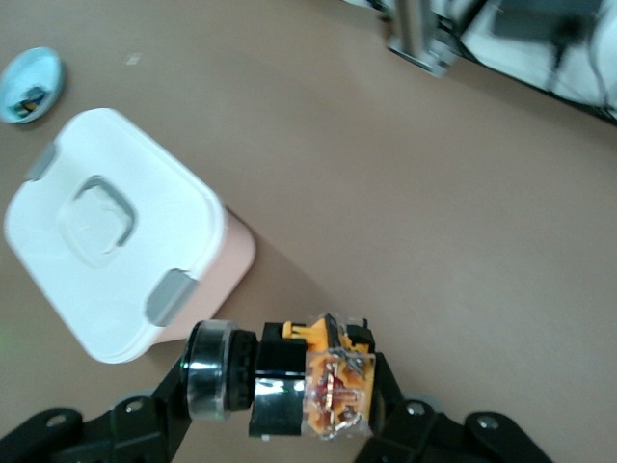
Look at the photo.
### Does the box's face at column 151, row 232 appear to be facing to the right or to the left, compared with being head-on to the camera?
Left

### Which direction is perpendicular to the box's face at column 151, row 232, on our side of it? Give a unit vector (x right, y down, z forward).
x=-0.37, y=-0.22, z=-0.90

